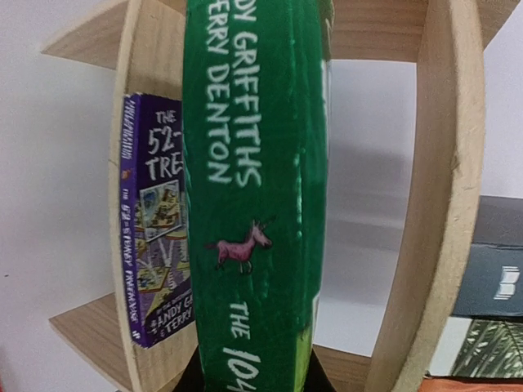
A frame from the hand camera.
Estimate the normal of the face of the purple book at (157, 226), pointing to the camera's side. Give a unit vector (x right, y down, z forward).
(0.89, 0.13, -0.44)
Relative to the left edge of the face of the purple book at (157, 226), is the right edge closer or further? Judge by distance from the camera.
Further.
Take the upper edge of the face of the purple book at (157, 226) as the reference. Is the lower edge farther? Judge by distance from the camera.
Yes.
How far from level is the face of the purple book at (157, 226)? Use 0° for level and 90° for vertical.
3 deg.
